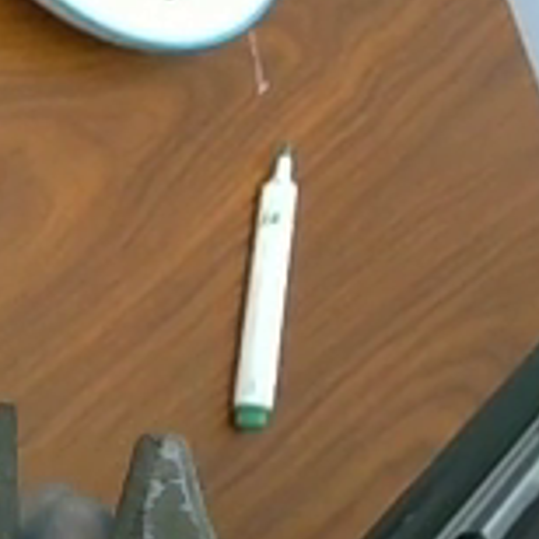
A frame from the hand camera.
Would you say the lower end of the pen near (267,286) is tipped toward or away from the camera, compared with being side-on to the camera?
Toward the camera.

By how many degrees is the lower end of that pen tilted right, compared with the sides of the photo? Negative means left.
-7

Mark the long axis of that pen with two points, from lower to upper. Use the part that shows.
(250,429) and (283,144)

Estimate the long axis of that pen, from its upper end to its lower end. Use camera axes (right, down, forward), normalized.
[-0.10, 0.89, -0.45]

